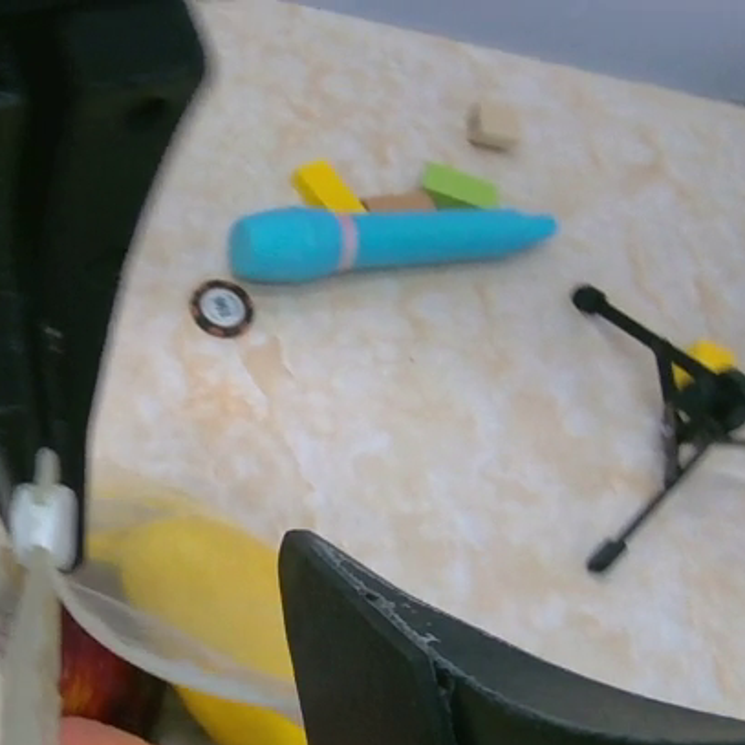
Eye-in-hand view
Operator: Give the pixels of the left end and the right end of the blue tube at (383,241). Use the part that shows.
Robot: (229,249) and (555,232)
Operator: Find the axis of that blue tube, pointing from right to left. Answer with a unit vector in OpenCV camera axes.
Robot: x=-0.80, y=0.09, z=-0.60
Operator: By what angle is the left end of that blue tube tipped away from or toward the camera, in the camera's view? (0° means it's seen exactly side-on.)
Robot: 39° toward the camera
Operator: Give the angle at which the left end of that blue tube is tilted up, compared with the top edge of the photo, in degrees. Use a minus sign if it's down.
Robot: -3
